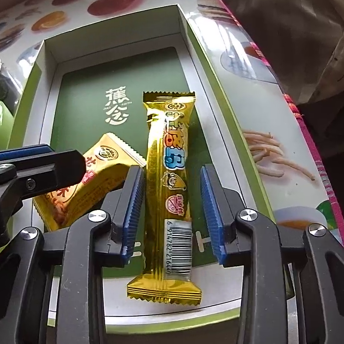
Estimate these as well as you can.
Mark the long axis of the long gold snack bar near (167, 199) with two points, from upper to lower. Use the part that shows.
(169, 92) and (165, 305)
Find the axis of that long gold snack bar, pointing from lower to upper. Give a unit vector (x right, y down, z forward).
(0.01, -0.92, 0.39)
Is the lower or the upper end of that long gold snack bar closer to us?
lower
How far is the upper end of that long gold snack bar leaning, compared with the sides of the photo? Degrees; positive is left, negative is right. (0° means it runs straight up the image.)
-1
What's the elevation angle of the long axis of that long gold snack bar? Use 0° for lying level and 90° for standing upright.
1°
